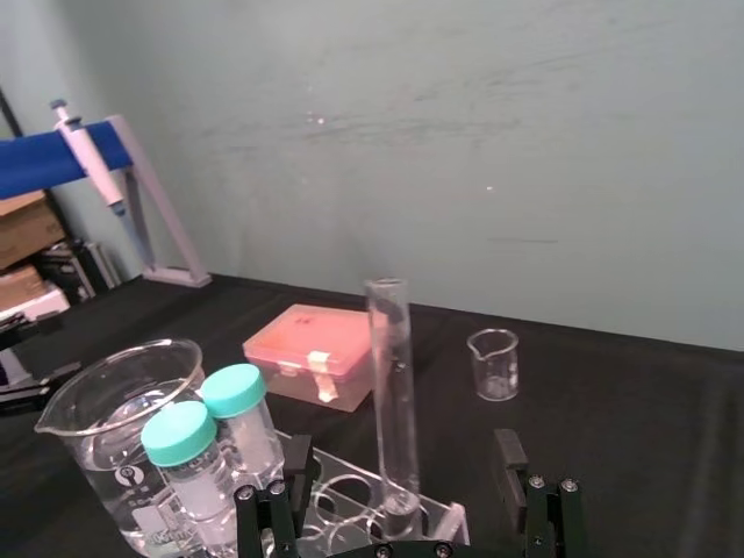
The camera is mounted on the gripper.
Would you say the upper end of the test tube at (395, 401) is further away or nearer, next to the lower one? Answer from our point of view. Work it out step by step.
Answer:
Ends: upper (387, 279); lower (404, 539)
Axis, lower to upper (right, down, forward): (-0.07, -0.98, -0.17)
Result: Nearer.
